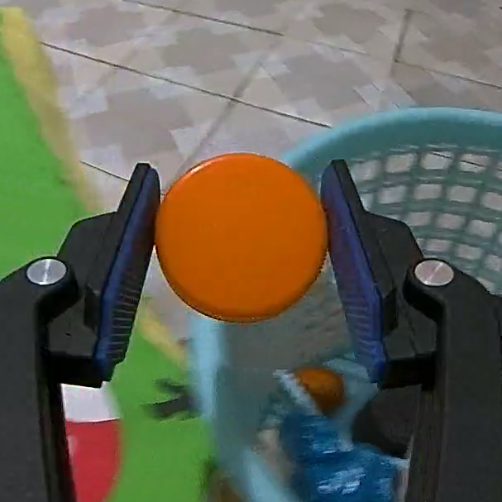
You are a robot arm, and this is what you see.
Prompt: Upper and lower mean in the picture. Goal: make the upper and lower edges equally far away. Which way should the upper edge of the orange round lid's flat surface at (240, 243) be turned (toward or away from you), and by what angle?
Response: Turn it away from me by 3 degrees.

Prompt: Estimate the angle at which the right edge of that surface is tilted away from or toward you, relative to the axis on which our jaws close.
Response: 0 degrees.

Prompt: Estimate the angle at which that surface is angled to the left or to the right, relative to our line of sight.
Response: Right by 1 degree.

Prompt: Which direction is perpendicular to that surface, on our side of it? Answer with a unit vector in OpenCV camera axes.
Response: (0.04, 0.06, -1.00)

